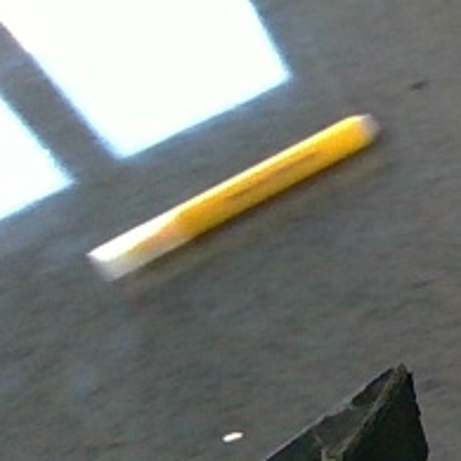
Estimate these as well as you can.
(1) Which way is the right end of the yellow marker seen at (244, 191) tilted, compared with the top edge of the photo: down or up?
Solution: Up
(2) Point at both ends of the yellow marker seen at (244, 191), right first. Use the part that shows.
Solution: (376, 122) and (97, 268)
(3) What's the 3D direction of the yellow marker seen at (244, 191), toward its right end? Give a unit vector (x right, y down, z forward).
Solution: x=0.86, y=-0.51, z=-0.01
